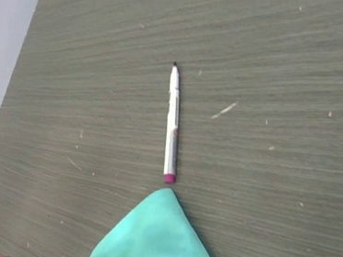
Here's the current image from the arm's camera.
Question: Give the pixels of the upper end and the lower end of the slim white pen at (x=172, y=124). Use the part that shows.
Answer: (x=176, y=62) and (x=169, y=183)

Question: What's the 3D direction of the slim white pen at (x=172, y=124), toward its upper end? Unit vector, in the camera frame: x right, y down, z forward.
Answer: x=0.02, y=-0.89, z=0.45

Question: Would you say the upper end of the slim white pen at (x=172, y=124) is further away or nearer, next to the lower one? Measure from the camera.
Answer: Further away

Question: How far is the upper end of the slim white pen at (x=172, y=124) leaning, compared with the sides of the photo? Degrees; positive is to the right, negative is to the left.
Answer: 3

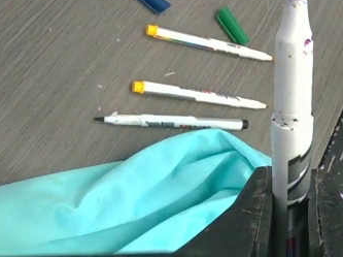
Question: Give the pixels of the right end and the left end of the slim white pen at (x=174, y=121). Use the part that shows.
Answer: (x=247, y=124) and (x=94, y=118)

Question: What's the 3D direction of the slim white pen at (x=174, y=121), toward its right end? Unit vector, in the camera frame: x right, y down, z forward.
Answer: x=0.93, y=0.03, z=0.36

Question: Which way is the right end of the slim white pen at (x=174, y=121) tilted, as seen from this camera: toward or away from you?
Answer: Away

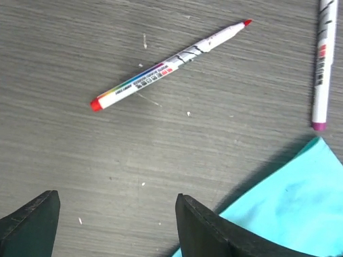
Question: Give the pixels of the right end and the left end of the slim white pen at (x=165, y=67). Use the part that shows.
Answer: (x=251, y=20) and (x=92, y=108)

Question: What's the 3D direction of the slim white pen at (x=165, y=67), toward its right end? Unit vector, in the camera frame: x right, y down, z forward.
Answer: x=0.89, y=-0.46, z=0.08

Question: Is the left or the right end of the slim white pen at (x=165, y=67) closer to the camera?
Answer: Left

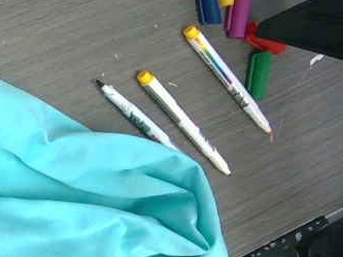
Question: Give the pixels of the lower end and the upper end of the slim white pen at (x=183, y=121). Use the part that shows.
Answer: (x=229, y=173) and (x=140, y=72)

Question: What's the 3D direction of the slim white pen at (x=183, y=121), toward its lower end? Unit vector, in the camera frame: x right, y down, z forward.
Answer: x=0.50, y=0.64, z=0.58

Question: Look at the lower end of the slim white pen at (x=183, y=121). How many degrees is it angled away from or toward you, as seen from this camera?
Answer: Away by 36°

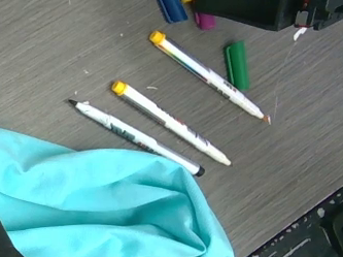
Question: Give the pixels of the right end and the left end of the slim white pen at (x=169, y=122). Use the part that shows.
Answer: (x=230, y=163) and (x=113, y=83)

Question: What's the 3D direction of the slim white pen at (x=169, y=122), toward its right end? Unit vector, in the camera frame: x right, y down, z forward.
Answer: x=0.68, y=0.51, z=0.53

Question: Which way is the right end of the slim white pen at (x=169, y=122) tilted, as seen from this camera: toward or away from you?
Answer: Away

